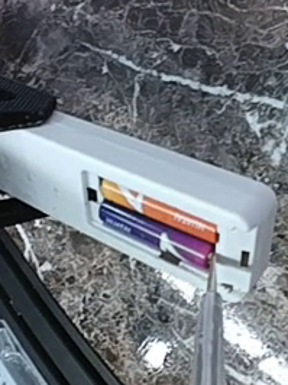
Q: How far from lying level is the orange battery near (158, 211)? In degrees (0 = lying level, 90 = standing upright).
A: 10°
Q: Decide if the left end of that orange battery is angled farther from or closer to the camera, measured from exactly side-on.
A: farther
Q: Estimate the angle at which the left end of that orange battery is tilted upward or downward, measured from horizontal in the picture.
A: 22° up
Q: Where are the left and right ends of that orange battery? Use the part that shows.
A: (99, 186) and (218, 236)
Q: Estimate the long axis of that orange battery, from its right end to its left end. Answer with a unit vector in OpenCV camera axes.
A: [-0.81, -0.33, 0.48]
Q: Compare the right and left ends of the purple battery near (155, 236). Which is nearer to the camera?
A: right
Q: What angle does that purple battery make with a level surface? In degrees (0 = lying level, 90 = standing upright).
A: 10°
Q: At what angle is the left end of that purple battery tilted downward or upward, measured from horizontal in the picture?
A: 24° up
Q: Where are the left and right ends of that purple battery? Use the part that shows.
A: (98, 210) and (212, 261)
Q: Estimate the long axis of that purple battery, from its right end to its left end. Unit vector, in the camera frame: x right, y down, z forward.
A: [-0.81, -0.33, 0.48]
